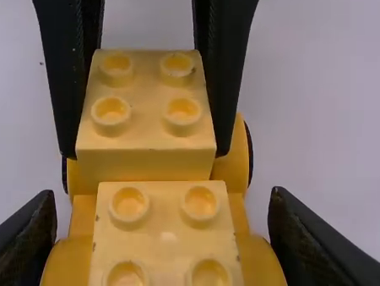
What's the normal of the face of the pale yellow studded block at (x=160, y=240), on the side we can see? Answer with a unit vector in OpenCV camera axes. x=0.07, y=-0.56, z=-0.82
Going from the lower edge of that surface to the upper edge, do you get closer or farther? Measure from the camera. farther
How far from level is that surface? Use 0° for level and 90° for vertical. 2°
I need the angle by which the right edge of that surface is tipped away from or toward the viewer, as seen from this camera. 0°
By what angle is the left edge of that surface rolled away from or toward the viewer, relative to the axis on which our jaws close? 1° toward
